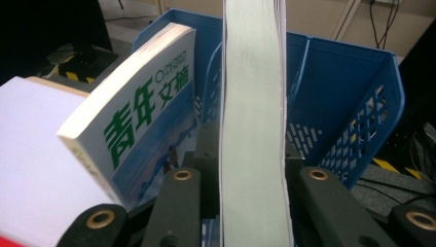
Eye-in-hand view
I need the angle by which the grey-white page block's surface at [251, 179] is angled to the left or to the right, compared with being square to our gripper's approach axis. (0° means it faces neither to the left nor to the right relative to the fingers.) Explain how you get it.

Normal (right, down, forward): (-0.10, -0.28, -0.95)
Fingers: (-0.01, -0.31, 0.95)
Result: Left by 7°

